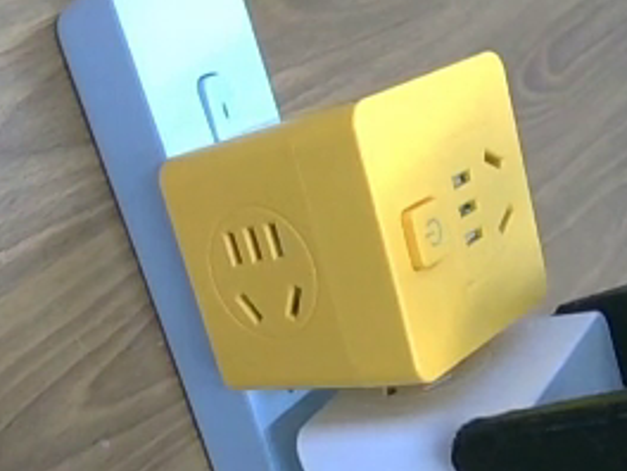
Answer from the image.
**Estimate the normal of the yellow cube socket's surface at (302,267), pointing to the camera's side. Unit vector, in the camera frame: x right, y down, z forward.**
x=-0.57, y=0.27, z=-0.77

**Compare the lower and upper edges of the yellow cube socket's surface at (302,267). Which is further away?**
the lower edge

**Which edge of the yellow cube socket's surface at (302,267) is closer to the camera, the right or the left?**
the right edge

